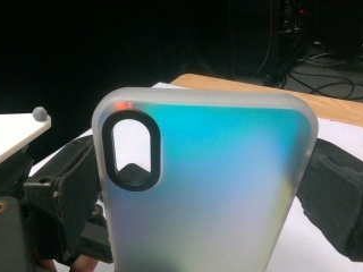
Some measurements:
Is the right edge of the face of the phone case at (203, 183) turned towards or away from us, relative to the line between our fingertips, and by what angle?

towards by 2°

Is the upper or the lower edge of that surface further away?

lower

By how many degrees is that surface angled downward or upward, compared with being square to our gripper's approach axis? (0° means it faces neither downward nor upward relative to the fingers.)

down by 10°

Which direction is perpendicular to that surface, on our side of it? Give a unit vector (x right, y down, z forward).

(0.01, 0.46, -0.89)

